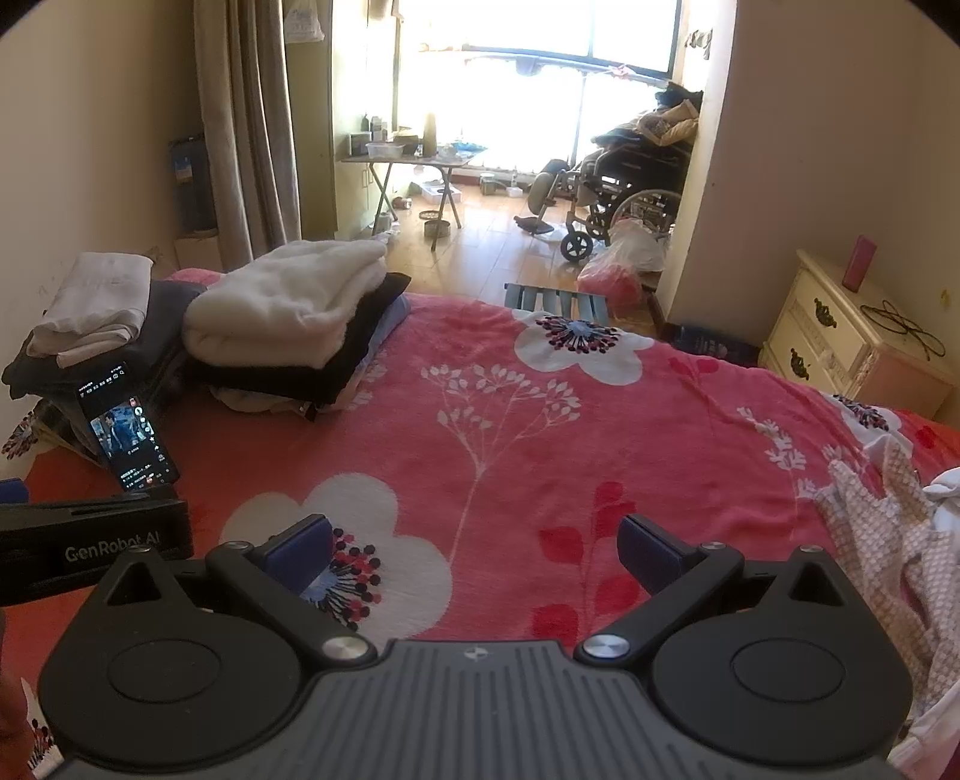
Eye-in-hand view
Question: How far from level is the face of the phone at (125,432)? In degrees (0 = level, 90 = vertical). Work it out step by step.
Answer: Normal (right, down, forward): x=0.67, y=0.22, z=-0.71
Up: x=0.07, y=-0.74, z=-0.67
Result: 69 degrees

